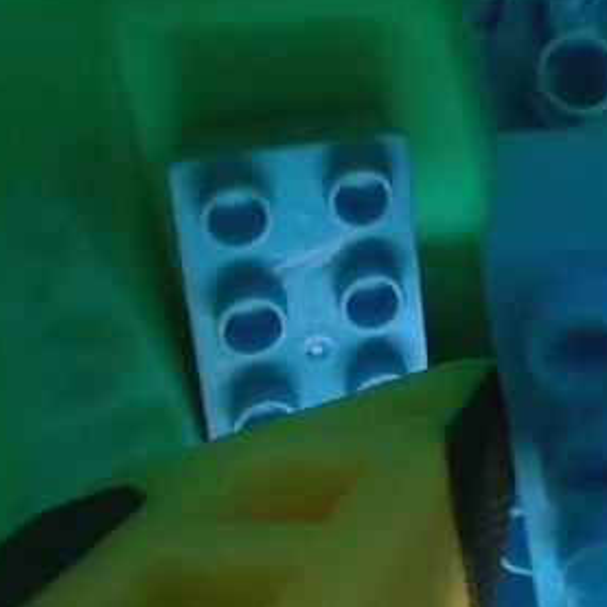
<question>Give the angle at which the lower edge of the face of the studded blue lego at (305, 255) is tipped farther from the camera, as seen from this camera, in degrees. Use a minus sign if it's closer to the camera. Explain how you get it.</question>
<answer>Normal (right, down, forward): (0.07, 0.38, -0.92)
Result: 20</answer>
